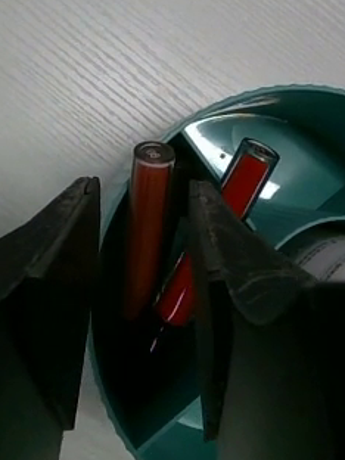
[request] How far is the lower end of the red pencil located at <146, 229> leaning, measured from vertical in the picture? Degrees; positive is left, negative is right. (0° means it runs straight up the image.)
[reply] 6
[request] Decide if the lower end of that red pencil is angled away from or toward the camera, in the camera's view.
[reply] away
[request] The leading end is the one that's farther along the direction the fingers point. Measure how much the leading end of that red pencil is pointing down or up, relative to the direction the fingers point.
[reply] 61 deg up
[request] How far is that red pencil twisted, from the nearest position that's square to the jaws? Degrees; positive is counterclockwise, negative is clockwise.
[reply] -6
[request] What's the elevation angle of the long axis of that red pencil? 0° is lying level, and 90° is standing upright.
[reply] 27 deg
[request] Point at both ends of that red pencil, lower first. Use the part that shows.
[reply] <137, 321> and <154, 141>
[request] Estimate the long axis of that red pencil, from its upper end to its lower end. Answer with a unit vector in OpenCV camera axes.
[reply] (-0.10, 0.85, 0.52)
